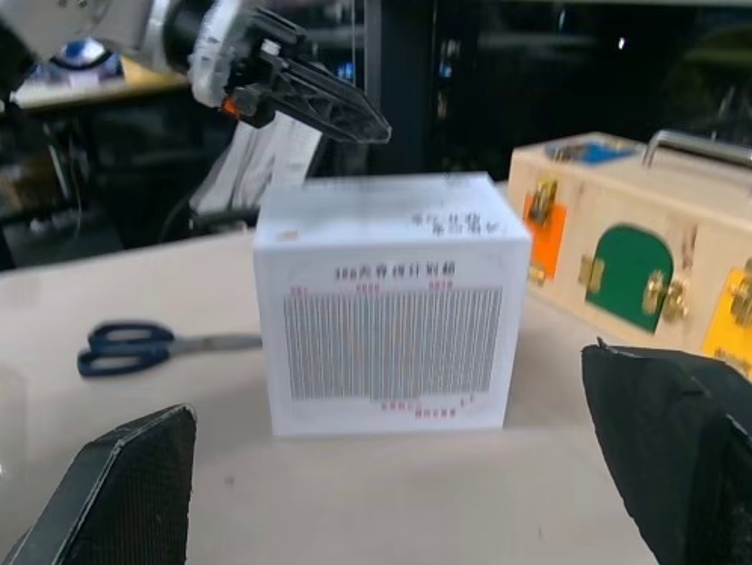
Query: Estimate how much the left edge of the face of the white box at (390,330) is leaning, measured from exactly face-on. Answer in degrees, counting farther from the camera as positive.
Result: -4
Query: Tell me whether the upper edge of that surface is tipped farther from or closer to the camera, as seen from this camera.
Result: Closer to the camera.
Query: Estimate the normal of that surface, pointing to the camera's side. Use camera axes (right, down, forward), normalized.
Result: x=0.04, y=0.36, z=-0.93
